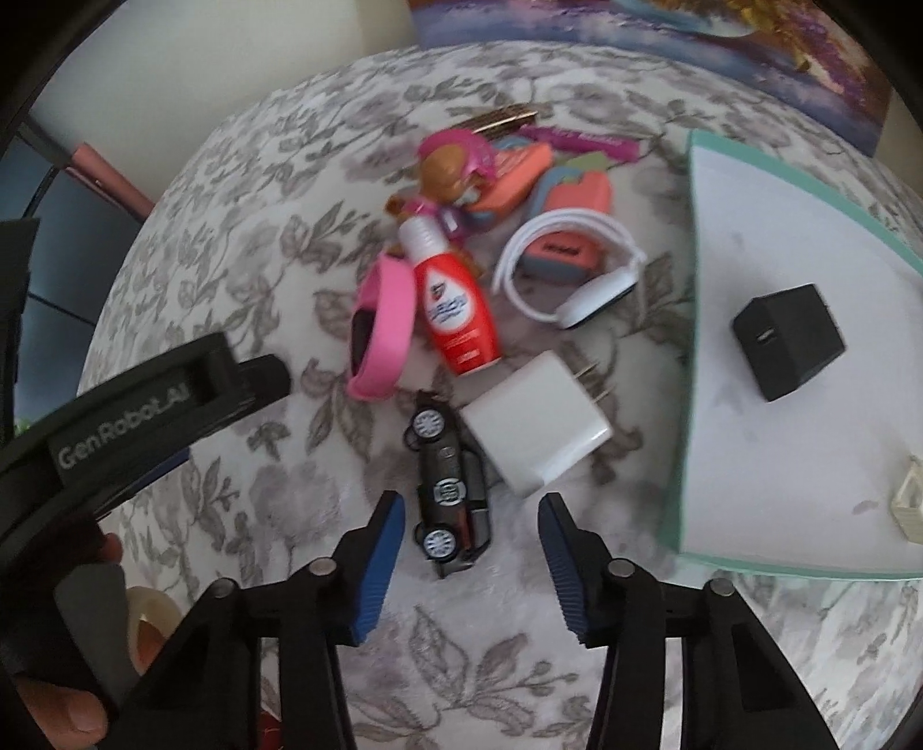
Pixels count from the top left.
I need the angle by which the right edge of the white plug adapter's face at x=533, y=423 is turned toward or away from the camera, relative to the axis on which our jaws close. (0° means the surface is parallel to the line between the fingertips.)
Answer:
toward by 13 deg
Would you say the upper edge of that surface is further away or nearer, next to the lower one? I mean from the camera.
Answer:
further away
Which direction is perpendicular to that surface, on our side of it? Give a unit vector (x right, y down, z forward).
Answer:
x=-0.23, y=-0.30, z=-0.93
